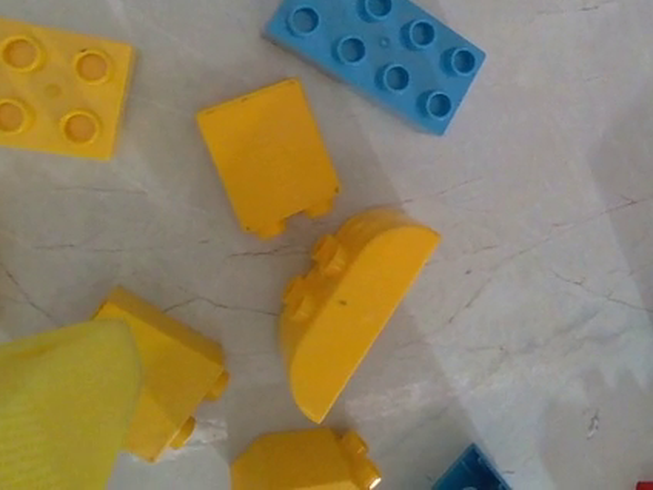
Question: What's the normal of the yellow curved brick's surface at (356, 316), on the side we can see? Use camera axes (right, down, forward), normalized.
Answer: x=0.19, y=0.22, z=-0.96

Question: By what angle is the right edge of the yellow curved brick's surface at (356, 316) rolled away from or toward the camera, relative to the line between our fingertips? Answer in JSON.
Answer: {"direction": "away", "degrees": 21}

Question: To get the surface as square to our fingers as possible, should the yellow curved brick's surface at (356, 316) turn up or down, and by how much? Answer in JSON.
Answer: {"turn": "down", "degrees": 24}

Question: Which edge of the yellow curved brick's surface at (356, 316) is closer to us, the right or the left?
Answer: the left edge

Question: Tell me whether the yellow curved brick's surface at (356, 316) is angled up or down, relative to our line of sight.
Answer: down

